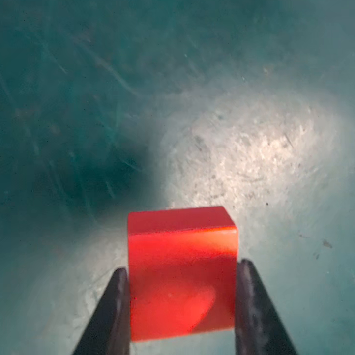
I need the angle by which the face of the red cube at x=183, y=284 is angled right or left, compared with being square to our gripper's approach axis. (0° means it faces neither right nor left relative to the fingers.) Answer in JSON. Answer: {"direction": "right", "degrees": 5}
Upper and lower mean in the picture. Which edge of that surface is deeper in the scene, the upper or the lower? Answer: lower
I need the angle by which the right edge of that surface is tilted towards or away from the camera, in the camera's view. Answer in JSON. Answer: {"direction": "away", "degrees": 8}
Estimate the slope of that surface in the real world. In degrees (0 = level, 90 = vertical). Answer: 5 degrees
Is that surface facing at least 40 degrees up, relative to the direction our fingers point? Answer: no
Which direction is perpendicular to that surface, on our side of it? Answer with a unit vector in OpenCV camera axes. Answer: x=0.10, y=0.30, z=-0.95
